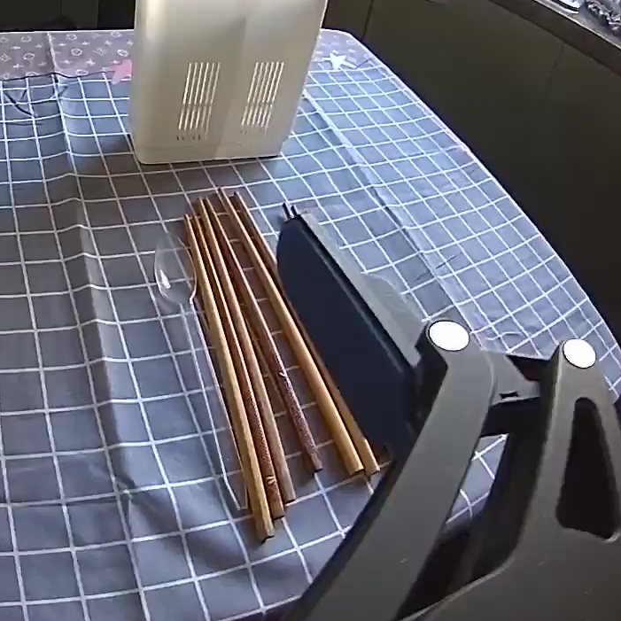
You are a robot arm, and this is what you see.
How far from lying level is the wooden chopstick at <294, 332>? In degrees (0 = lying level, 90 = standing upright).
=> 1 degree
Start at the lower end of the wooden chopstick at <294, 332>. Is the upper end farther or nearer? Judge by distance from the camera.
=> farther
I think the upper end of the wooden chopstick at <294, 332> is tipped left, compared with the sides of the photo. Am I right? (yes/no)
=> yes
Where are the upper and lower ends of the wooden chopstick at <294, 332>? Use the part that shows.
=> <225, 187> and <355, 476>
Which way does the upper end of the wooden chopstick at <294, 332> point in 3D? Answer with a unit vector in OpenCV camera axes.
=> x=-0.42, y=-0.79, z=0.45
